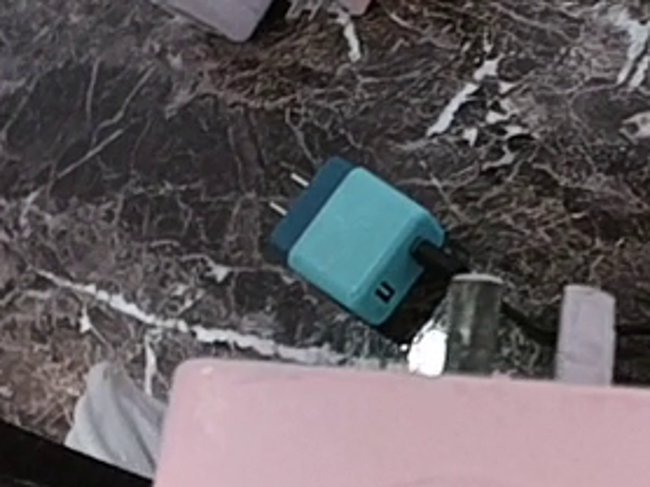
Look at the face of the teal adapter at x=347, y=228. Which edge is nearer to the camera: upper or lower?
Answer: lower
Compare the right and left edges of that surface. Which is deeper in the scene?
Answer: left
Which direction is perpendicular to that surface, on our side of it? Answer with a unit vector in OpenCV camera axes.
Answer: x=-0.40, y=-0.37, z=-0.84
